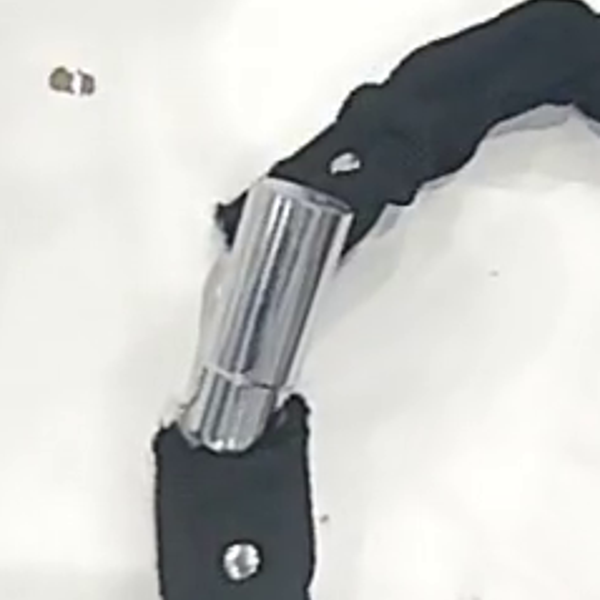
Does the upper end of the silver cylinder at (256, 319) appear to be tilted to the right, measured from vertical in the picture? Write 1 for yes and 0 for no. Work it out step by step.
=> Ends: upper (301, 185); lower (213, 451)
Result: 1
